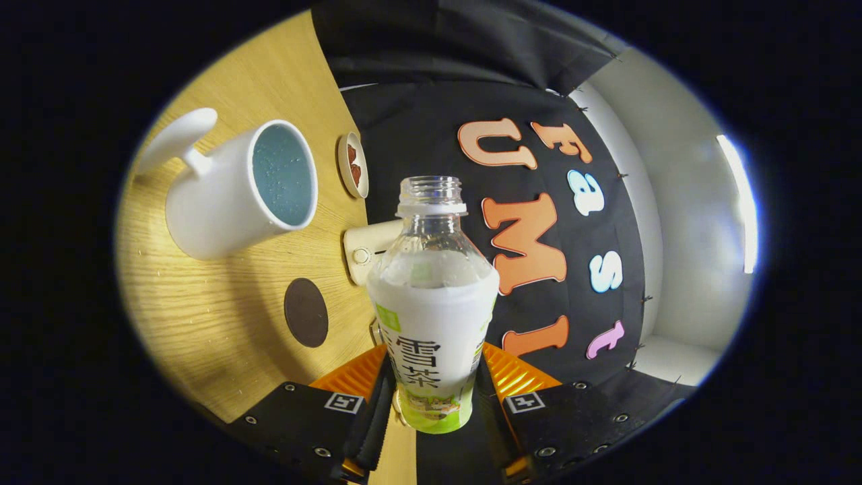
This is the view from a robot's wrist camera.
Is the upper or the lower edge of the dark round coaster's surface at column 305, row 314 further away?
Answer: Upper
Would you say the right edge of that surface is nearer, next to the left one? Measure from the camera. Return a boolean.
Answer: False
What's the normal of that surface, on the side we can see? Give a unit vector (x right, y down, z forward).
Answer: (0.98, -0.19, 0.04)
